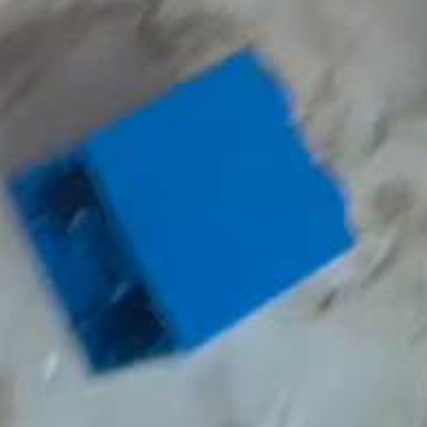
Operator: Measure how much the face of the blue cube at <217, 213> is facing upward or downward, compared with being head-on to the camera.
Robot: 14° up
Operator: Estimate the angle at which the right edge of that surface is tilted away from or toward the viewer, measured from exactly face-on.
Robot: 32° away
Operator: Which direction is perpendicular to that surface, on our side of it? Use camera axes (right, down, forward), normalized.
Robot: (0.51, -0.21, -0.83)
